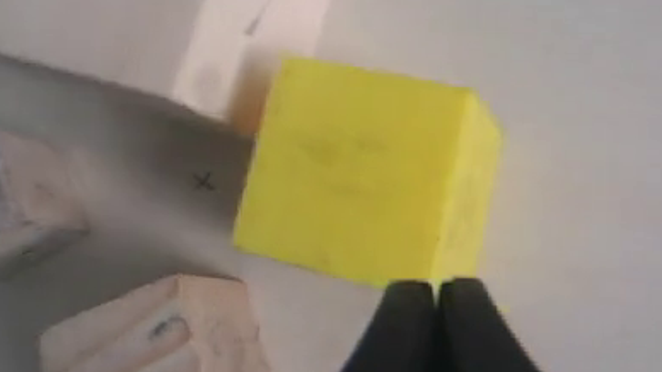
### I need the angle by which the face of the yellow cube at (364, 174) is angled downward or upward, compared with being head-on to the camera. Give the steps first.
Normal (right, down, forward): (-0.33, -0.16, -0.93)
Result: Upward by 11°.

